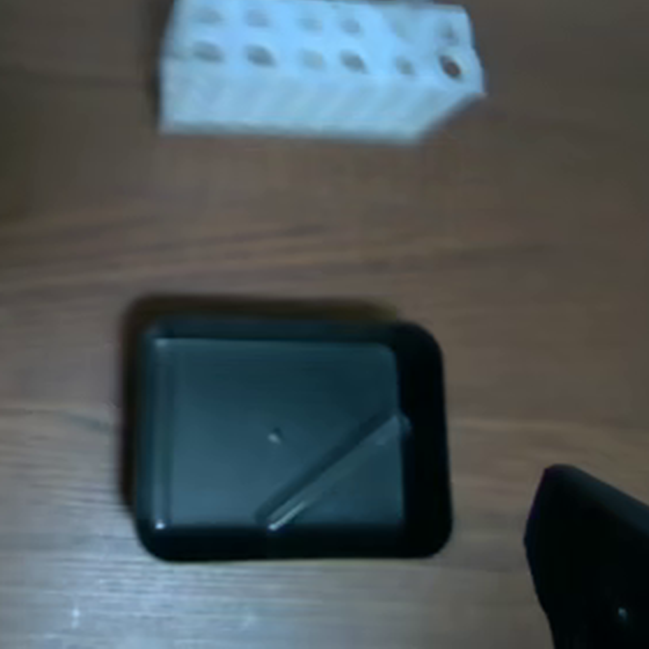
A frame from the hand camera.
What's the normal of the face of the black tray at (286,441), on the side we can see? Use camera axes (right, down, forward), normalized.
x=0.37, y=-0.14, z=-0.92
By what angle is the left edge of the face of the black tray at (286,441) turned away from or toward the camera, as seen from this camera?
Toward by 19°.
